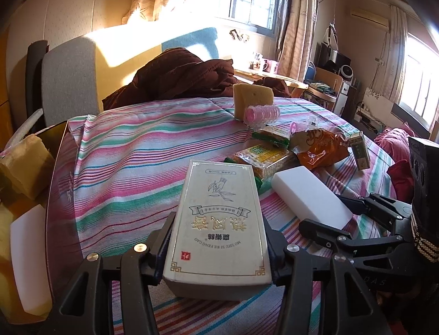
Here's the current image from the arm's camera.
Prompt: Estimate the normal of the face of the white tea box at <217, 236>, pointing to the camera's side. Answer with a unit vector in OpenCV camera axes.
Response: (0.06, -0.78, -0.62)

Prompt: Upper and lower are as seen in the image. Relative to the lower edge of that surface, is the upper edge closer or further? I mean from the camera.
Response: further

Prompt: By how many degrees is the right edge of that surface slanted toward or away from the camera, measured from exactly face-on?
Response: 3° away

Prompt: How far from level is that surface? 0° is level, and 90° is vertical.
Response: 4°

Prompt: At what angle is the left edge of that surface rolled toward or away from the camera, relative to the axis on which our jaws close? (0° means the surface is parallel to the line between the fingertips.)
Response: 2° toward

